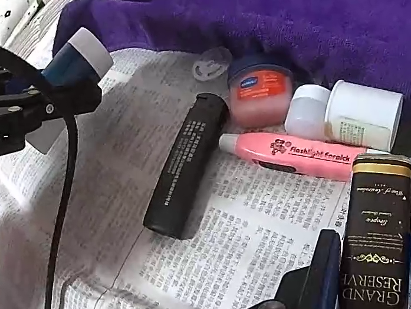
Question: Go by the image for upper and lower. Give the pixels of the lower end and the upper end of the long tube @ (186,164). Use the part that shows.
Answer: (159,234) and (218,95)

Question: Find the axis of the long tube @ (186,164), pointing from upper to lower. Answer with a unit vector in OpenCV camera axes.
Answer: (-0.38, 0.86, -0.34)

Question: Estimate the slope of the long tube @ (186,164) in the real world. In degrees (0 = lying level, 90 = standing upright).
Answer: 1°.

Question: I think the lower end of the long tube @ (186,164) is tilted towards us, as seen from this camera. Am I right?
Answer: Yes.

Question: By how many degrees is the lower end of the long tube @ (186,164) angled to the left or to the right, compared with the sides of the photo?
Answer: Left by 23°.

